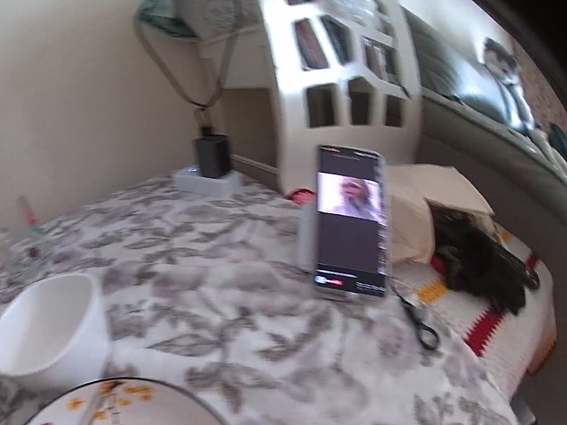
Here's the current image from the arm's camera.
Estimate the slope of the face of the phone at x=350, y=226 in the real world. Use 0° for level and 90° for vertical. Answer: 39 deg.
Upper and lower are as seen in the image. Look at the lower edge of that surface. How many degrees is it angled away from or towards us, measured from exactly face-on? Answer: Towards us by 22 deg.
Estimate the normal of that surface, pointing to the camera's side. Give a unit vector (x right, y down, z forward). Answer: x=-0.03, y=-0.40, z=-0.91
